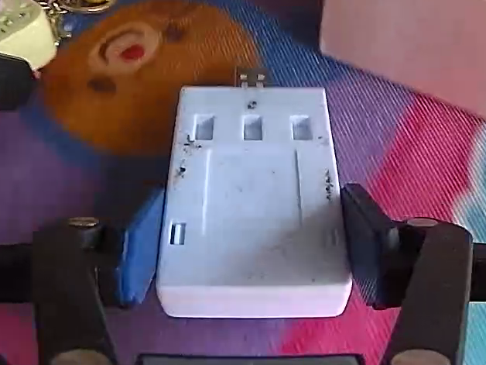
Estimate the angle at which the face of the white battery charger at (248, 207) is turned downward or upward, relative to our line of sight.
Up by 39 degrees.
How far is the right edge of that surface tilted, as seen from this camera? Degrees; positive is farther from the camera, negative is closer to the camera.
-3
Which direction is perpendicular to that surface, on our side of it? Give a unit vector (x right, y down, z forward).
x=-0.05, y=-0.66, z=-0.75
